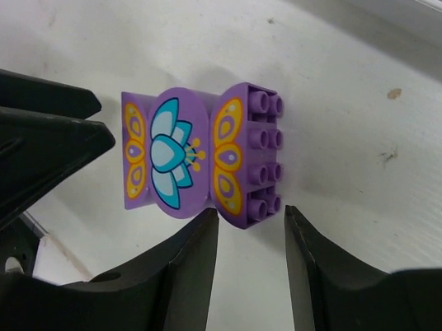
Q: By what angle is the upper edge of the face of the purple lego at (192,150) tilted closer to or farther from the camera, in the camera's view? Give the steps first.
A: Normal (right, down, forward): (-0.58, 0.05, -0.81)
Result: closer by 1°
